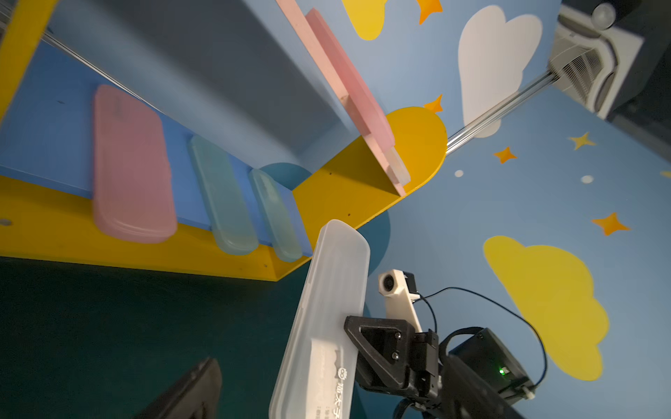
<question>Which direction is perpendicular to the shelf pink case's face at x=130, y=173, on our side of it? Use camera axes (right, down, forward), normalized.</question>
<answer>(0.83, -0.49, -0.27)</answer>
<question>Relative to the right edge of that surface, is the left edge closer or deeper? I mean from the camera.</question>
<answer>Closer</answer>
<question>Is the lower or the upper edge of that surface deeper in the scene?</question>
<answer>Upper</answer>
